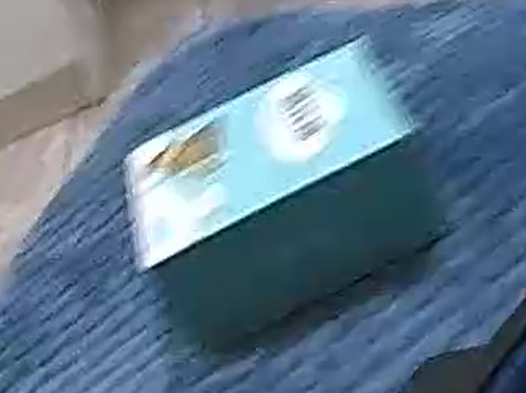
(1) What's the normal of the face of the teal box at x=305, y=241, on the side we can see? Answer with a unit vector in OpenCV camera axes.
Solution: [0.14, 0.50, -0.86]
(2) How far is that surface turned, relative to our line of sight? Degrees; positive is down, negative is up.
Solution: 33
